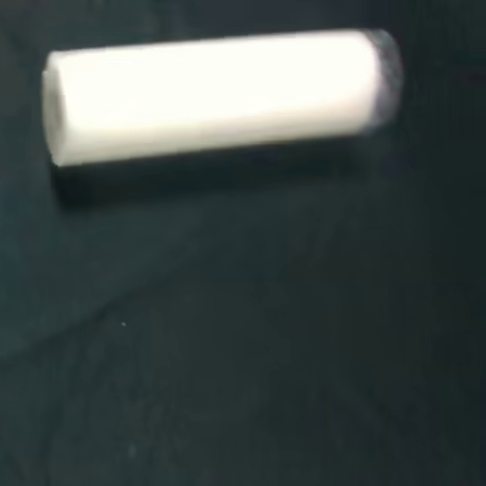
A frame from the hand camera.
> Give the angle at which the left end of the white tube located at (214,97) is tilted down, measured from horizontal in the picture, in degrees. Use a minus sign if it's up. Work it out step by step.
Ends: left (43,111); right (402,82)
Result: 5
